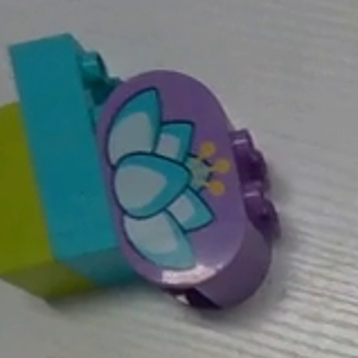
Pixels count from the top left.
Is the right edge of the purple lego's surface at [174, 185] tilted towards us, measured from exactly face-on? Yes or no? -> Yes.
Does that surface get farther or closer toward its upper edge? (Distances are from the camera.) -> Farther.
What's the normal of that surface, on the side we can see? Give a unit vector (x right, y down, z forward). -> (-0.29, -0.33, -0.90)
